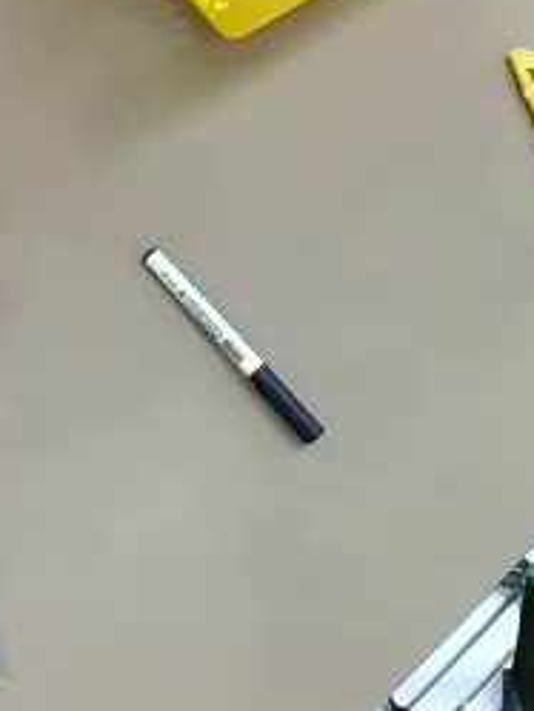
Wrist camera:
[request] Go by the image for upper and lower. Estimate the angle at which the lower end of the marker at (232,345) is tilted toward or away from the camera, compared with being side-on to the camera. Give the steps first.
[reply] Ends: lower (318,438); upper (147,252)
Axis, upper to lower (right, down, forward): (0.68, 0.73, -0.03)
Result: Toward by 4°
